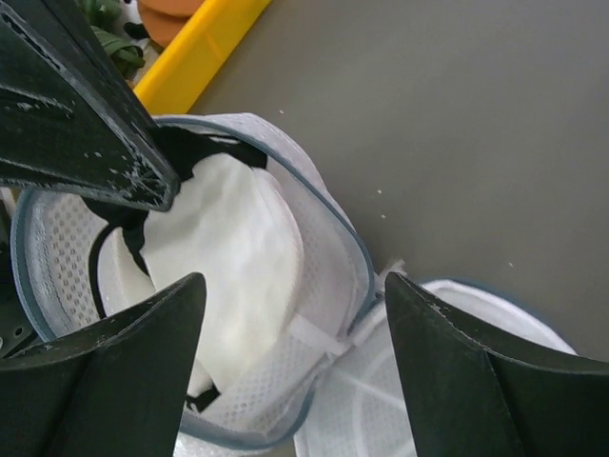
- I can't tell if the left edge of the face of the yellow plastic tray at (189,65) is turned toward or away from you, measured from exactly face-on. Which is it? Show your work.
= Normal (right, down, forward): [0.87, 0.42, -0.26]
Result: toward me
